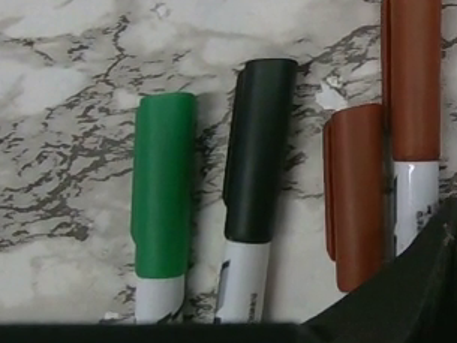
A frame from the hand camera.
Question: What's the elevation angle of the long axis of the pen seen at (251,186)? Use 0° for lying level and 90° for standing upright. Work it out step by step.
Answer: Ends: upper (266,56); lower (237,321)
Axis, lower to upper (right, down, forward): (0.09, -0.99, -0.12)
Up: (-0.39, 0.06, -0.92)
Result: 1°

